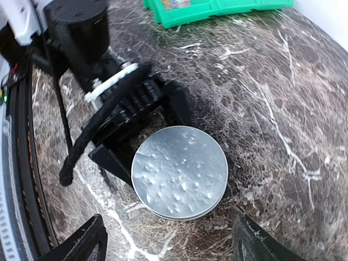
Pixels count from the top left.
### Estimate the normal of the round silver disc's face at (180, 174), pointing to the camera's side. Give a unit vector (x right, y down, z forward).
(-0.09, -0.48, -0.87)

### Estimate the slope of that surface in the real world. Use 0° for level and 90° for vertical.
3°

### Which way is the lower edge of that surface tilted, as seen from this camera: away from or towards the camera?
towards the camera

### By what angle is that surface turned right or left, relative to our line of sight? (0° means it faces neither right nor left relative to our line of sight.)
3° left

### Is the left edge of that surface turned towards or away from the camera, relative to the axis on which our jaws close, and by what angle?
6° away from the camera

